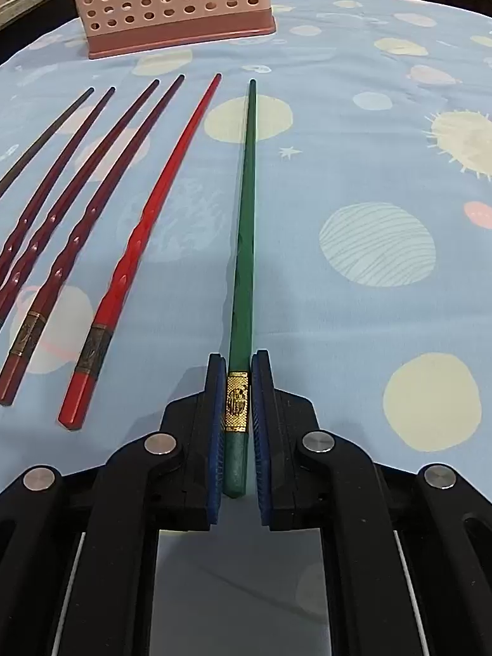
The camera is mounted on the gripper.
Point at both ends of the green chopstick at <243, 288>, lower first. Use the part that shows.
<234, 497> and <252, 79>

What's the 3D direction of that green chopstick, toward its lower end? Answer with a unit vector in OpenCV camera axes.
(-0.03, 0.86, -0.50)

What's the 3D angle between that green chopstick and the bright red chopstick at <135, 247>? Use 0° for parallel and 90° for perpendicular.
8°

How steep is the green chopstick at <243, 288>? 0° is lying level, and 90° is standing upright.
2°

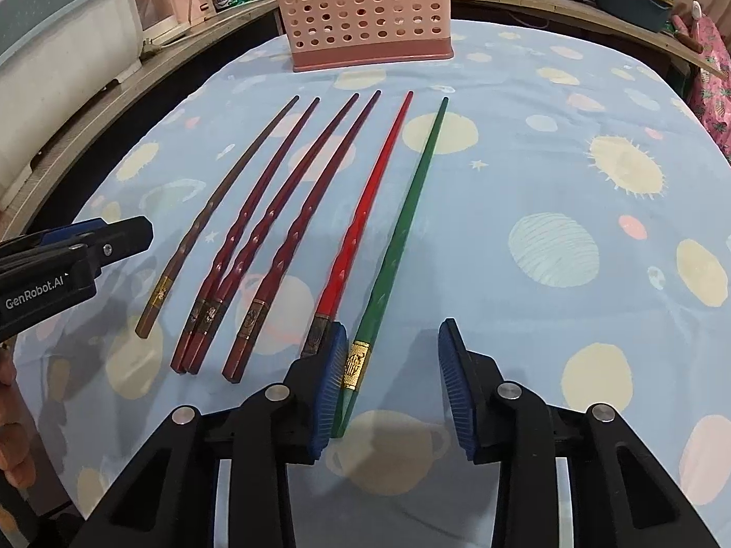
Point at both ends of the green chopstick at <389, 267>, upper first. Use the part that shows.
<446, 97> and <332, 436>

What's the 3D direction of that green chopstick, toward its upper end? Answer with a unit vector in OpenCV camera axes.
(0.31, -0.83, 0.46)

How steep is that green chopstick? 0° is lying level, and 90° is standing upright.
0°

